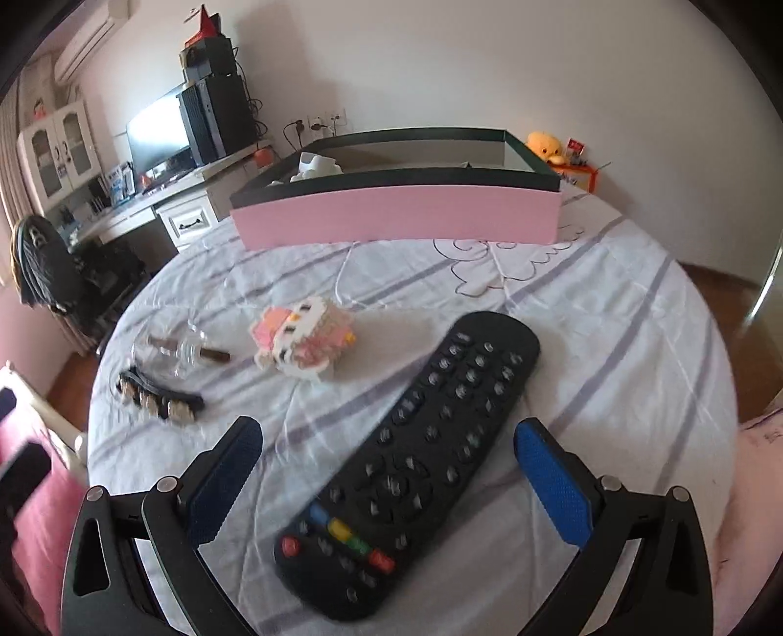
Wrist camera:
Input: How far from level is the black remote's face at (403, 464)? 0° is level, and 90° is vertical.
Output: 3 deg
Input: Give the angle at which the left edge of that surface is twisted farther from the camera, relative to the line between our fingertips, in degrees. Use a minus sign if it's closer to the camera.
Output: 5
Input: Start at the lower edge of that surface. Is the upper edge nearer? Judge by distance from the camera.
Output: No
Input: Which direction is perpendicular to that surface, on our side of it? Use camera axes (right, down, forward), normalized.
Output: (-0.06, -0.71, -0.70)
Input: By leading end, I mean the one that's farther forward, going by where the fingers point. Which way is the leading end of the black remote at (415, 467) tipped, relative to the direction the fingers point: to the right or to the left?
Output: To the right
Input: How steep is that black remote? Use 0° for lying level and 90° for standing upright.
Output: 0 deg
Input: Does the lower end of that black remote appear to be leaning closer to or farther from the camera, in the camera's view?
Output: Closer to the camera
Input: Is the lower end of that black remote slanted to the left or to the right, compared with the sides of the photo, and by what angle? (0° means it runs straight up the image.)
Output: To the left by 37 deg
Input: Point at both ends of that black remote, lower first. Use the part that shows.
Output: (301, 599) and (511, 317)
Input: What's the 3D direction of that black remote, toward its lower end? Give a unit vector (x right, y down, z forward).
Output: (-0.59, 0.59, -0.55)
